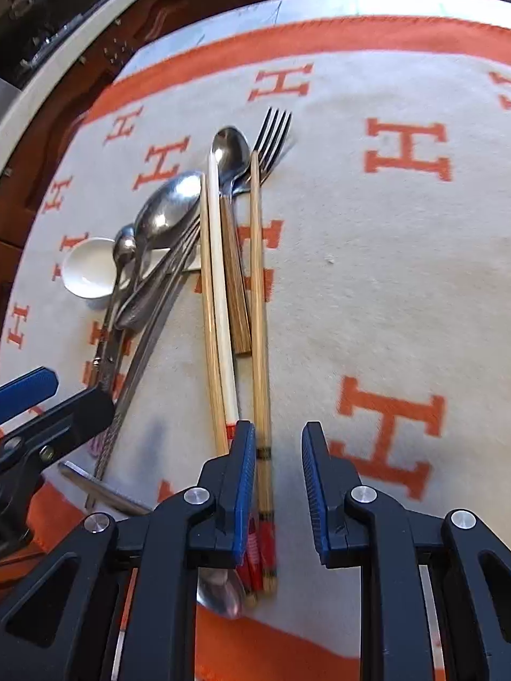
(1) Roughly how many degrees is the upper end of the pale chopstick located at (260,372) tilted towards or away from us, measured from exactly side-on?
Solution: Away by 7 deg
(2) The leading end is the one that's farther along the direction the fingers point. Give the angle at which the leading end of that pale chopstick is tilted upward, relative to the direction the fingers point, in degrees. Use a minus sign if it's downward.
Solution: 68
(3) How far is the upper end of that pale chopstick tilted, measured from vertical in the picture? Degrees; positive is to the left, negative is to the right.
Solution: 2
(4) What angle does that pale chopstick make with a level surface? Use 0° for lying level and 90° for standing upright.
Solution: 1 deg
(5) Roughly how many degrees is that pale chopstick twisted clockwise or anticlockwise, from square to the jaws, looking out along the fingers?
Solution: Anticlockwise by 3 deg
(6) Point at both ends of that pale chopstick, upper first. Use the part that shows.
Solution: (254,150) and (270,593)
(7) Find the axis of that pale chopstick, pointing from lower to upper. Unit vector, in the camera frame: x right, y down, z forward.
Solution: (-0.03, -0.98, 0.17)
